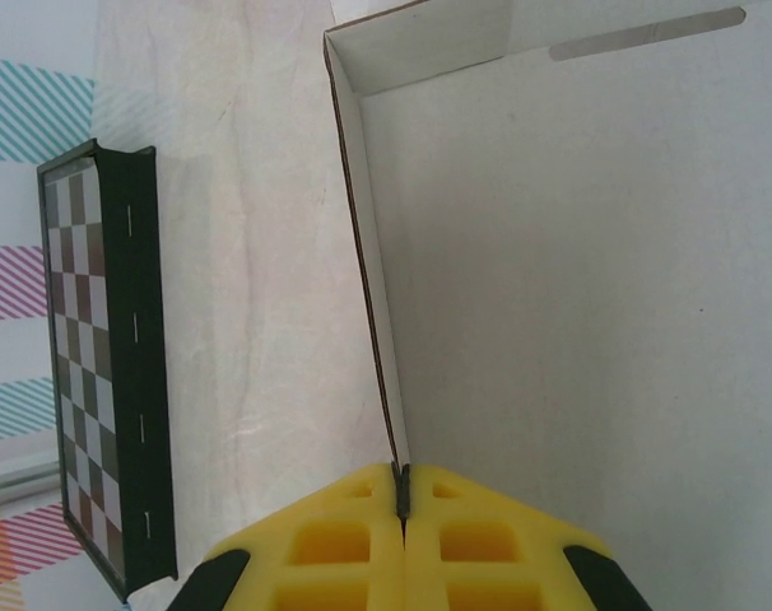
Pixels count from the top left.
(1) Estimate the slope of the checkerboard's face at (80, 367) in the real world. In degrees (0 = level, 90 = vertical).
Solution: 0 degrees
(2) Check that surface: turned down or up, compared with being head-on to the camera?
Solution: Down
